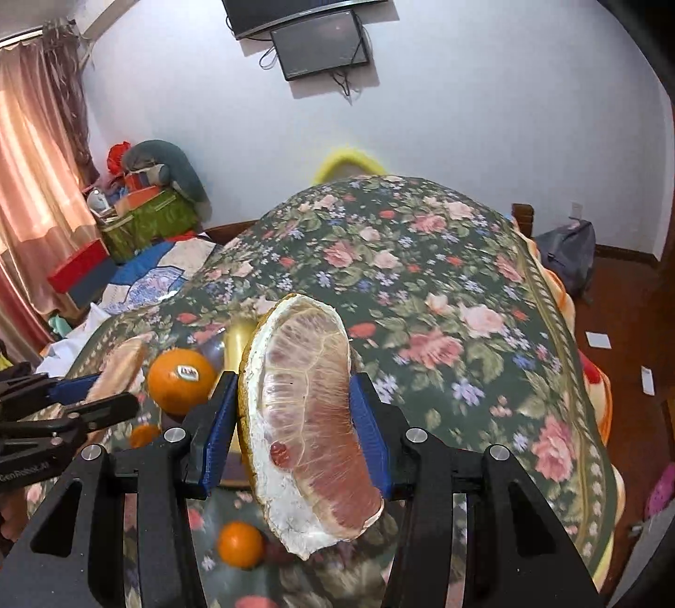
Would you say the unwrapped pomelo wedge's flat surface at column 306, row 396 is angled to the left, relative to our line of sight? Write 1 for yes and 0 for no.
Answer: 0
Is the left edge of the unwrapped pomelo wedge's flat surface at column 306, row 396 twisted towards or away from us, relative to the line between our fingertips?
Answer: Towards
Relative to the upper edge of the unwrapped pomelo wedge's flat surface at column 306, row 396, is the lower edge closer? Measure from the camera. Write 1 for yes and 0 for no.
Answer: 1
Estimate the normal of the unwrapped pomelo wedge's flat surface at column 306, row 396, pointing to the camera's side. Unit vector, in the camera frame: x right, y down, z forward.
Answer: x=0.54, y=-0.49, z=-0.68
